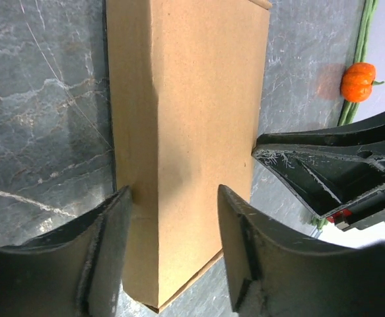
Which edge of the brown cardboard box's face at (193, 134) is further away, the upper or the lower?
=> Lower.
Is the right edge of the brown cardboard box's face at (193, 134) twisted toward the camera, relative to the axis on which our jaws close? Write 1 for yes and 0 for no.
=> 0
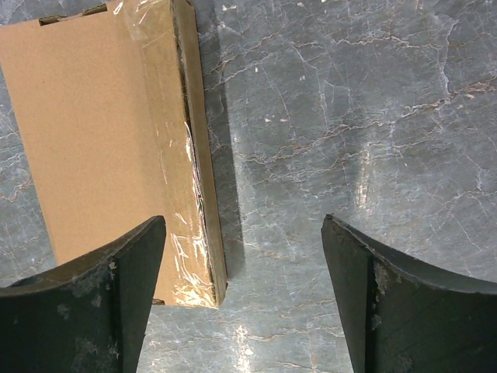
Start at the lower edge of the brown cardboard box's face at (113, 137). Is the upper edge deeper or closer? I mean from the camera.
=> Closer.
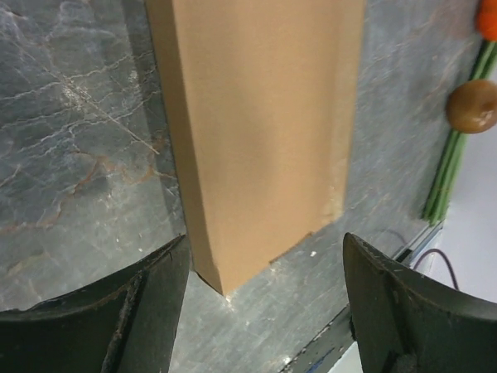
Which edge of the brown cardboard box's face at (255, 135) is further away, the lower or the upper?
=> Lower.
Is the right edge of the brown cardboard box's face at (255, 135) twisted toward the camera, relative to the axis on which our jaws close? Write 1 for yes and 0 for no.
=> 0
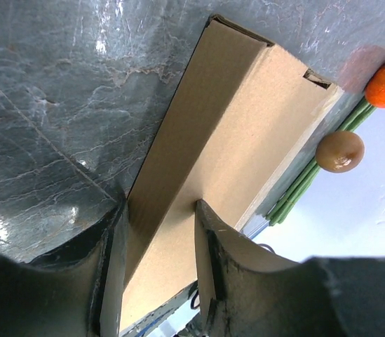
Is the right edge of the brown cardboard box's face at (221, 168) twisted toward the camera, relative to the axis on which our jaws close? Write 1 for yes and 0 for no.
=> 0
